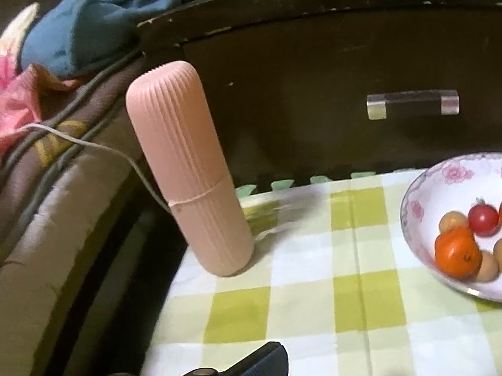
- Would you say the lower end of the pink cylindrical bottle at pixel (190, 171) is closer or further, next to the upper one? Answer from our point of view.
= Further.
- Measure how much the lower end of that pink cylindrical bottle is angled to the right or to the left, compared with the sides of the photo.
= 22 degrees to the right.
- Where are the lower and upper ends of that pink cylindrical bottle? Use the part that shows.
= (237, 271) and (153, 69)
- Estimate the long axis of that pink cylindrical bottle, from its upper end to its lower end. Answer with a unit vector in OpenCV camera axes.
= (0.30, 0.80, 0.52)
